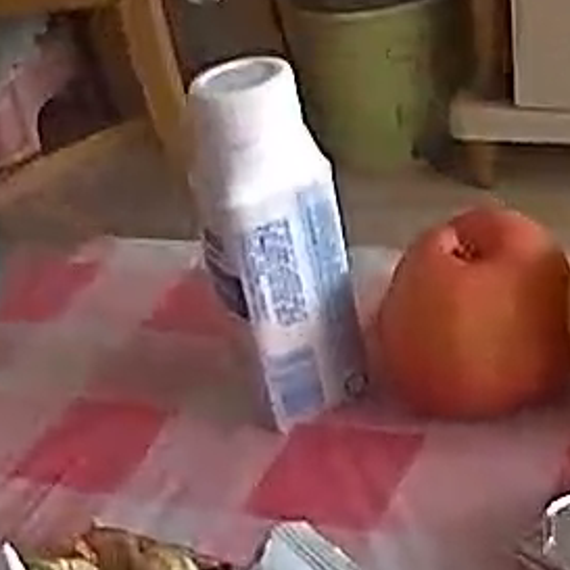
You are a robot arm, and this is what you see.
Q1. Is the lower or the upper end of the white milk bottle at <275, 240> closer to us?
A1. The upper end.

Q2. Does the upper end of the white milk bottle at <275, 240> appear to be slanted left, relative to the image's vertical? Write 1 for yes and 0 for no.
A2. 1

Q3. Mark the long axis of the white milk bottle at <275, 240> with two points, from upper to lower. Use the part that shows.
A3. <232, 61> and <325, 417>

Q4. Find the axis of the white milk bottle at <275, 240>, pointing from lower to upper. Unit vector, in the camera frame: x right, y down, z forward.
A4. (-0.25, -0.89, -0.39)

